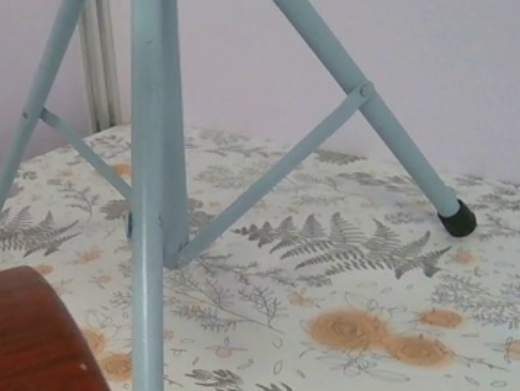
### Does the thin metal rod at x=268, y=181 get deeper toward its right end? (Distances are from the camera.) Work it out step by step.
Ends: right x=372, y=87; left x=177, y=262
Axis, left to right (right, down, forward): [0.73, -0.66, 0.14]
Result: Yes.

